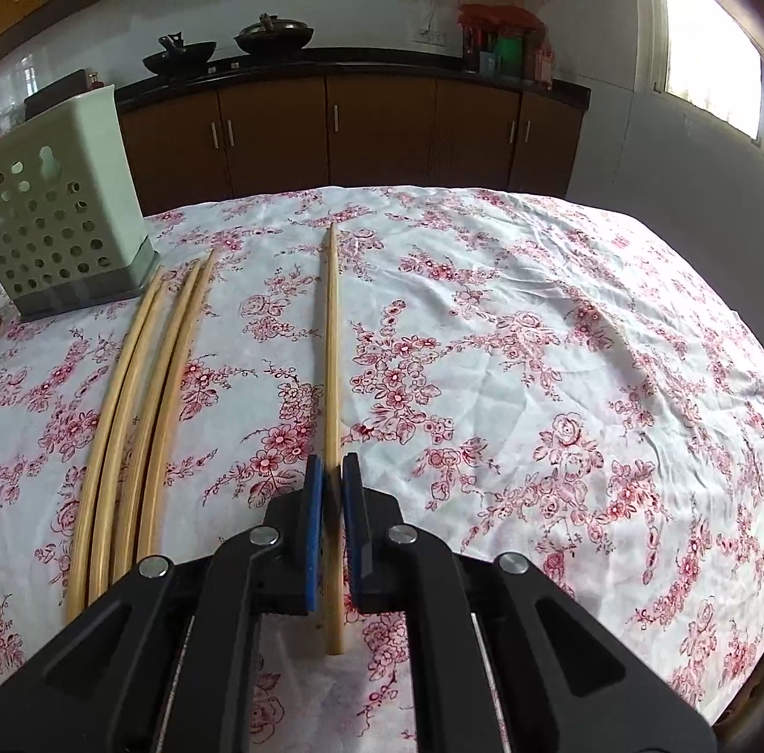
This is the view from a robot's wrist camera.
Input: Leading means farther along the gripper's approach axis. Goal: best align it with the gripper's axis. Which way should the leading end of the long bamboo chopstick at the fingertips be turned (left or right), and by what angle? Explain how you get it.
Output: Ends: upper (332, 223); lower (333, 654)
Axis, lower to upper (right, down, forward): [-0.09, -0.77, 0.64]
Fingers: [-0.13, -0.26, 0.96]
Result: 0 deg
